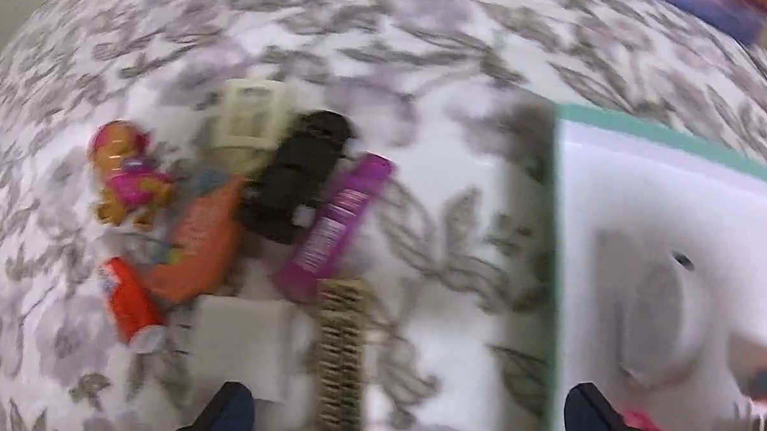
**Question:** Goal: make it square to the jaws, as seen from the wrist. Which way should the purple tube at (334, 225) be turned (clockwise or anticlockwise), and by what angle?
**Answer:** Turn it anticlockwise by 30 deg.

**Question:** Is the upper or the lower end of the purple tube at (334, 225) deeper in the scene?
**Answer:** The upper end.

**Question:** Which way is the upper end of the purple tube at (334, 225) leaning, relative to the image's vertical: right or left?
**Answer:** Right.

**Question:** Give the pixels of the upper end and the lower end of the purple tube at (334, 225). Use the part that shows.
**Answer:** (379, 153) and (292, 299)

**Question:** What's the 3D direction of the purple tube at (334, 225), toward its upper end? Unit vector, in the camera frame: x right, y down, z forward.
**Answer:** [0.46, -0.82, 0.35]

